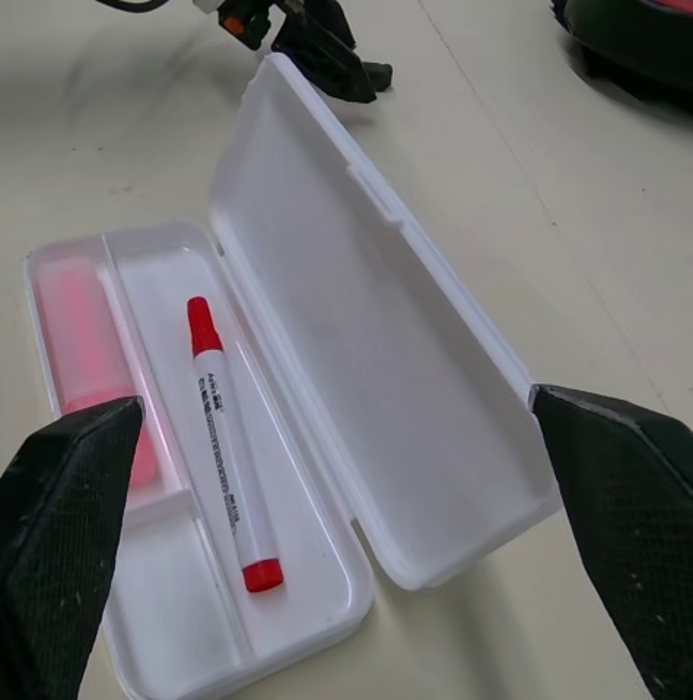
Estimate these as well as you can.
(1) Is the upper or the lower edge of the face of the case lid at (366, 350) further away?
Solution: lower
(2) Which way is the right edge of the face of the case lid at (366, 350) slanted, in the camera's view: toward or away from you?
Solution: toward
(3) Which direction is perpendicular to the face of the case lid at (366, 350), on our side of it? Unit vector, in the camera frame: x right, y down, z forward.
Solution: [-0.83, 0.12, -0.55]
